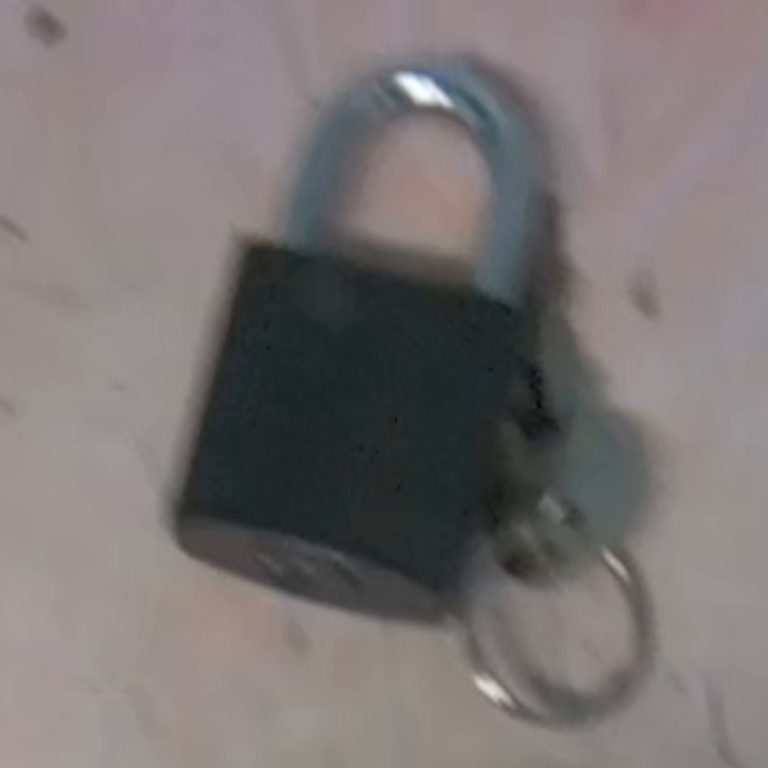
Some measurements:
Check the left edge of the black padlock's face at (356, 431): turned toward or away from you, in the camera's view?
Away.
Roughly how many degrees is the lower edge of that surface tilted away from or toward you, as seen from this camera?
Toward by 27 degrees.
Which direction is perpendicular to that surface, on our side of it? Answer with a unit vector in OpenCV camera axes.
[-0.14, -0.46, -0.87]
